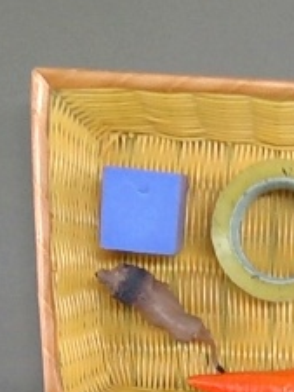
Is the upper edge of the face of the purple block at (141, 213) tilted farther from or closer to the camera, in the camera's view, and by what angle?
1° farther.
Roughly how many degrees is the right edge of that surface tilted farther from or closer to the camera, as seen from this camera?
10° closer.
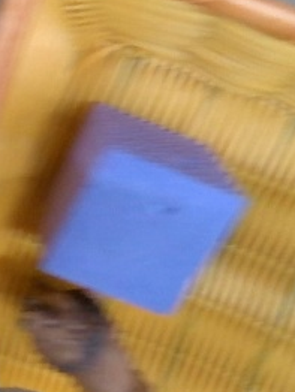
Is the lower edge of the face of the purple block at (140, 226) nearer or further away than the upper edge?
Further away.
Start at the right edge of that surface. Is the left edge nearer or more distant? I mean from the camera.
Nearer.
